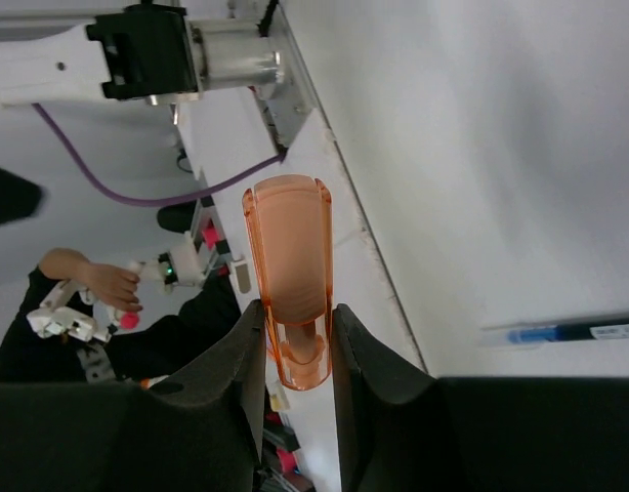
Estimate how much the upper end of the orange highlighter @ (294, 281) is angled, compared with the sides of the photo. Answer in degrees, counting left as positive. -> 3
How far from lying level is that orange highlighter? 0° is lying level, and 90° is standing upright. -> 3 deg
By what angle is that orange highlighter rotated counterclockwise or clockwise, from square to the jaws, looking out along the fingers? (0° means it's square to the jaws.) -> Counterclockwise by 2 deg
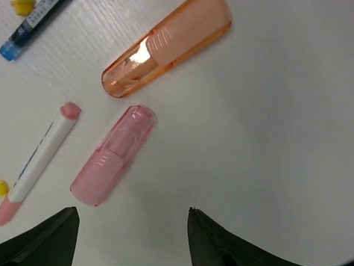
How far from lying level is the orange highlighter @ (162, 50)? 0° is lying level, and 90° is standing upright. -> 2 deg
